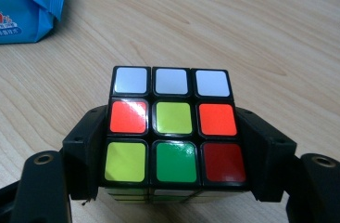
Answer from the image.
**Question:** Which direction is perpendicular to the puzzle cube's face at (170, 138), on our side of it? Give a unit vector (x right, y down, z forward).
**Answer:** x=0.10, y=-0.50, z=-0.86

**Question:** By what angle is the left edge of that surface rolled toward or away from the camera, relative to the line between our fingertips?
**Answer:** 0°

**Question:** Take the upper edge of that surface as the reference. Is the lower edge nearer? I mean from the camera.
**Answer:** Yes

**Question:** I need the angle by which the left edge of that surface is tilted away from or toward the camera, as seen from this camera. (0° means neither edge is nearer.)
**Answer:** 6° toward the camera

